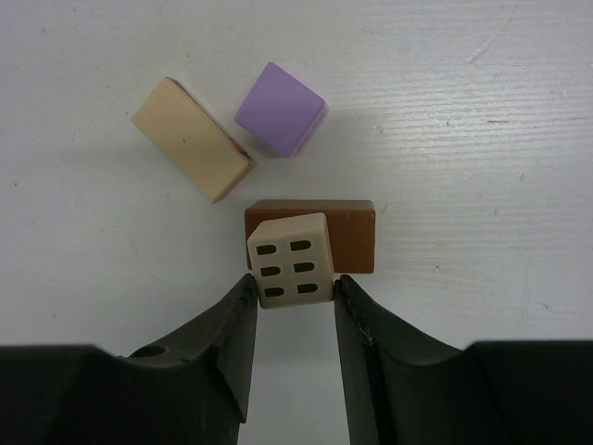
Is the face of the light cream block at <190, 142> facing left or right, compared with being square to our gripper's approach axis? Left
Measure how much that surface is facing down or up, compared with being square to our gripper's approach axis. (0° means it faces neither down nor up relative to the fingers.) 36° up
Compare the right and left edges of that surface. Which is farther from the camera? The left edge
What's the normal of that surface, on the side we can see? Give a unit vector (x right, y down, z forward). x=-0.13, y=0.20, z=-0.97
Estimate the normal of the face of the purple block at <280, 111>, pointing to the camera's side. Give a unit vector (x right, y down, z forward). x=-0.12, y=0.18, z=-0.98
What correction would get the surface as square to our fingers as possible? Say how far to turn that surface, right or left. Turn it 8° right
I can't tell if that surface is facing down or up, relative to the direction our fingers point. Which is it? Up
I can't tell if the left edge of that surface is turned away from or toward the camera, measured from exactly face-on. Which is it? Away from the camera
